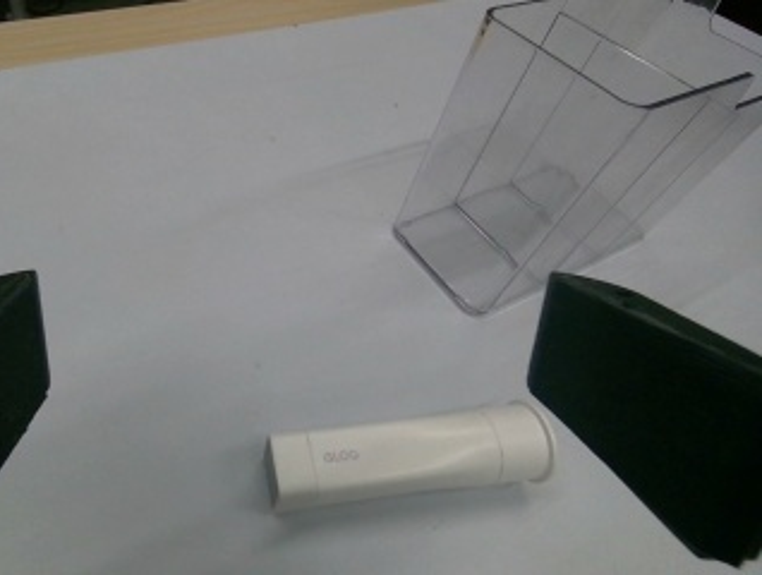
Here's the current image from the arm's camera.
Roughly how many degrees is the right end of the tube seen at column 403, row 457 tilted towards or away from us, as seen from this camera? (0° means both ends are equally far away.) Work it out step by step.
Ends: right column 552, row 438; left column 268, row 475
Axis, left to right (right, down, forward): (0.92, -0.07, 0.38)
Result: away from us by 24°
